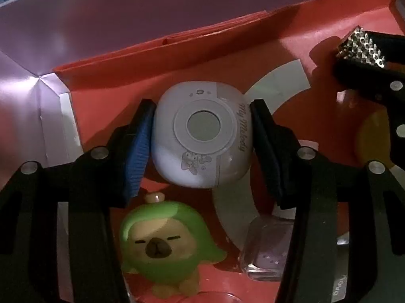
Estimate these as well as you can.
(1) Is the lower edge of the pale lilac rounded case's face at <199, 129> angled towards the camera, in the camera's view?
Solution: Yes
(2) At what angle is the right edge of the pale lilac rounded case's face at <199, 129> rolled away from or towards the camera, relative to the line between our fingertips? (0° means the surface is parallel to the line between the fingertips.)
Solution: 0°
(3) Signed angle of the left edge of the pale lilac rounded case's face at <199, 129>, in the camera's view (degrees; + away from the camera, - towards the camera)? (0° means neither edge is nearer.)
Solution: 0
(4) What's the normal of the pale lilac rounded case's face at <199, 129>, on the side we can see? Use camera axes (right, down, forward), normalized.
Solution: [0.02, -0.17, -0.99]
